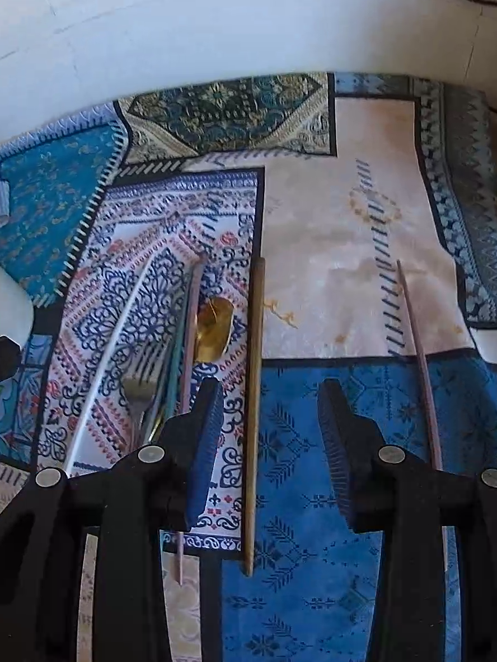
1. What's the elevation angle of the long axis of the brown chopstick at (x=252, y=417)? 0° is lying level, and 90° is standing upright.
2°.
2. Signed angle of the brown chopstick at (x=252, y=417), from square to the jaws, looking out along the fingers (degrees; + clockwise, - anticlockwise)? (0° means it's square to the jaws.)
2
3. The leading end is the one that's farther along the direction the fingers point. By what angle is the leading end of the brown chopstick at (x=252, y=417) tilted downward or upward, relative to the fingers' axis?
51° up.
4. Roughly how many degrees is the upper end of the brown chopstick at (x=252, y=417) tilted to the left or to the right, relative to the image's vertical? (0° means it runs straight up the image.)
2° right.
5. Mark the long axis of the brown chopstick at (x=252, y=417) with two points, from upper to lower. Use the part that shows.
(x=258, y=257) and (x=247, y=575)
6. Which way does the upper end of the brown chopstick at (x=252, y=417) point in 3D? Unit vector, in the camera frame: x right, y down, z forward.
(0.04, -0.94, 0.34)
